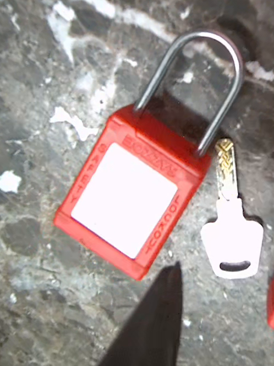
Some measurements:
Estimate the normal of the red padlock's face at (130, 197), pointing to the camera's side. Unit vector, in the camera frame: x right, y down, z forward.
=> (-0.32, 0.35, -0.88)
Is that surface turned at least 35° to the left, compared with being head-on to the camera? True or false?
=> false
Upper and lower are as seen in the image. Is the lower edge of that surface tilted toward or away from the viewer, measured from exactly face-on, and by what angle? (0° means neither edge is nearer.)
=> away from the viewer by 24°
